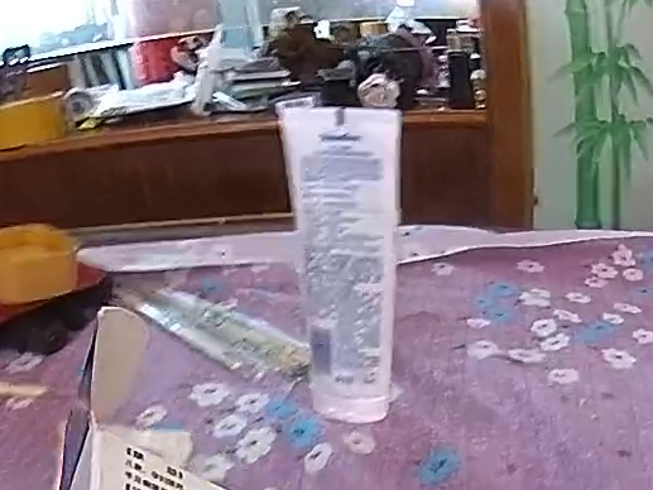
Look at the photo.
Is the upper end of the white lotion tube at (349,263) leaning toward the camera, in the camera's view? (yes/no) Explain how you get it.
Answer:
Ends: upper (344,106); lower (348,422)
Axis, lower to upper (right, down, forward): (-0.01, -0.98, -0.21)
Result: yes
